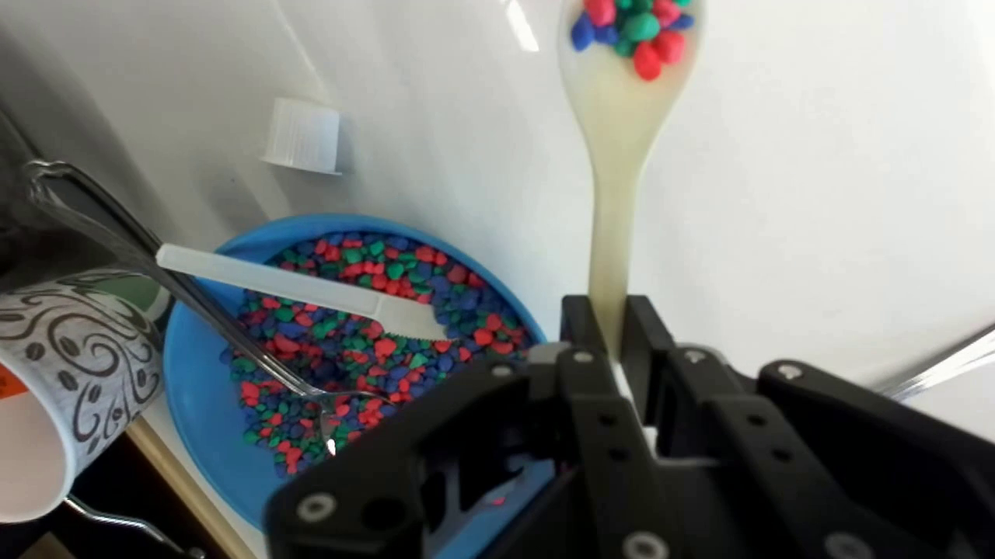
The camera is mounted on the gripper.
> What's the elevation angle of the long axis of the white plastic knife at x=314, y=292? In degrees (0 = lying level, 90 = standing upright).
27°
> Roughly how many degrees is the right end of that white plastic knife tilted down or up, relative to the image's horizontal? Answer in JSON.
{"direction": "down", "degrees": 15}
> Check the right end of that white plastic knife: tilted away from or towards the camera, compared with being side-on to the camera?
away
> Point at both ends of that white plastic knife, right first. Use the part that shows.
x=449, y=328 and x=157, y=251
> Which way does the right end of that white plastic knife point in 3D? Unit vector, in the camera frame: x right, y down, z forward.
x=0.85, y=0.27, z=0.46
